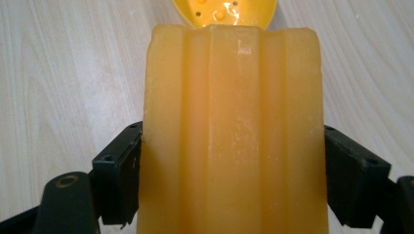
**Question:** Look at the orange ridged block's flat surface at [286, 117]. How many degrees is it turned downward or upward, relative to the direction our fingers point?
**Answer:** Up by 24°

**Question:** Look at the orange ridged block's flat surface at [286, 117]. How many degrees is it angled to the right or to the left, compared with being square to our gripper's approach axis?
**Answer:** Left by 1°

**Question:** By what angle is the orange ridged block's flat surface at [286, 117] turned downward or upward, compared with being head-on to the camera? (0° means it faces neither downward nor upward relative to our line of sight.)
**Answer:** Up by 6°

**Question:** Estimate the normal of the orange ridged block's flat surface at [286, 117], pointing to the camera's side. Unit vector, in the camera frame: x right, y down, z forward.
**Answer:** [-0.01, -0.10, -0.99]

